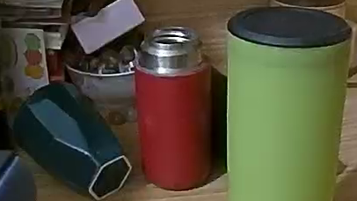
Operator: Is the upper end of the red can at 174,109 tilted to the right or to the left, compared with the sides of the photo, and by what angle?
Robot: 4 degrees left
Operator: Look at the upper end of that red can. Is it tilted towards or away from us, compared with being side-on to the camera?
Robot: towards
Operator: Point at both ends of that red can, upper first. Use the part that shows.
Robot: 170,27 and 180,190
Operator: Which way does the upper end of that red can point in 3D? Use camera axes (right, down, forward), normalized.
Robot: (-0.05, -0.91, -0.40)
